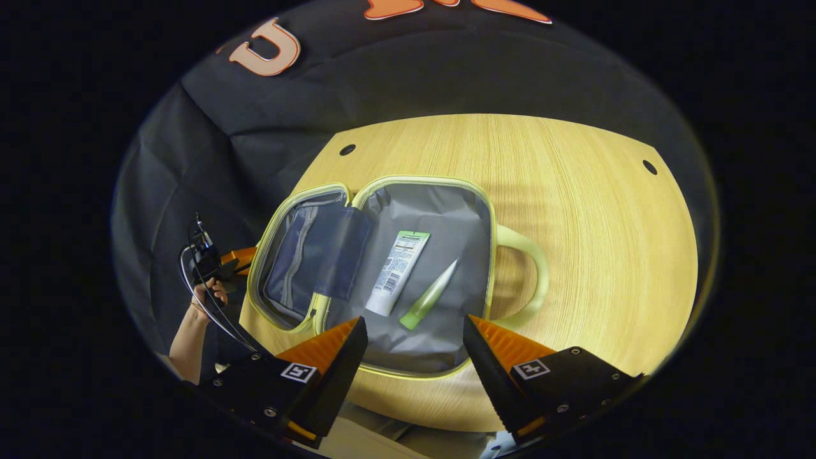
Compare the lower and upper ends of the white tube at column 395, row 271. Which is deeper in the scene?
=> Upper
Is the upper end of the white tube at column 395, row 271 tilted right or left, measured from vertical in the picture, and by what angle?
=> Right by 23 degrees
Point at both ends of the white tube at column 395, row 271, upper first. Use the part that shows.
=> column 414, row 228 and column 377, row 314
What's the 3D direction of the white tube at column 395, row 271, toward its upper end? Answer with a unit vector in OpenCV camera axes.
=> x=0.32, y=-0.81, z=0.49
